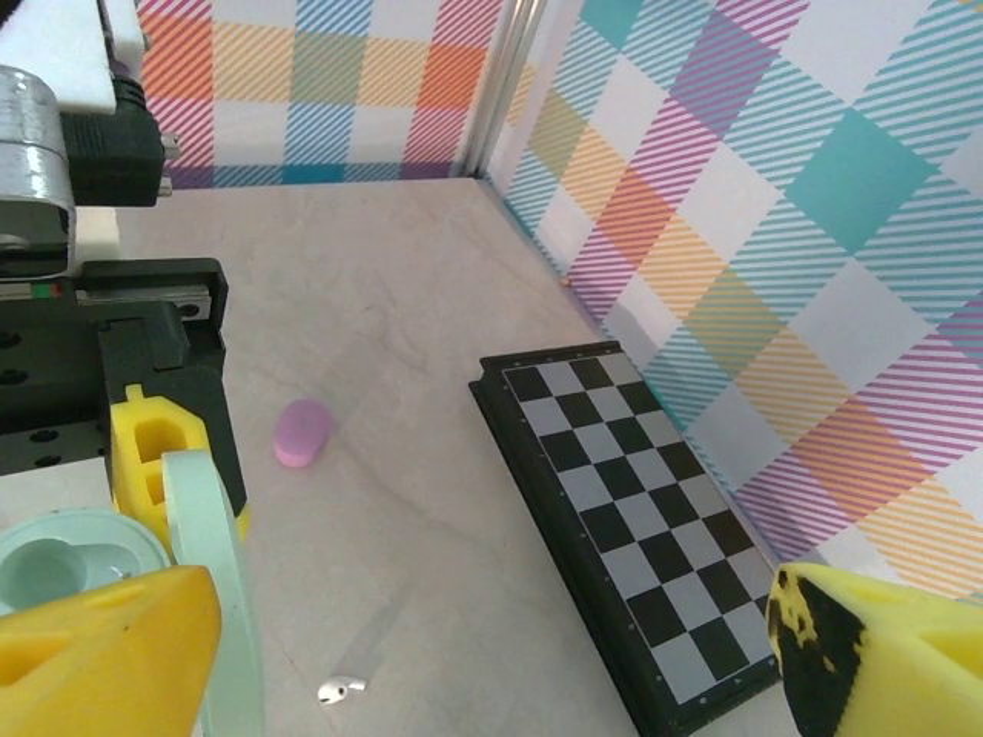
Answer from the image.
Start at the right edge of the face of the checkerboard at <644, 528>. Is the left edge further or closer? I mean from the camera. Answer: closer
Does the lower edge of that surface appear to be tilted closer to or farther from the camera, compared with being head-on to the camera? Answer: closer
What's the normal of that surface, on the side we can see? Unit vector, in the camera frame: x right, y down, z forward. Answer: (0.31, -0.63, -0.71)
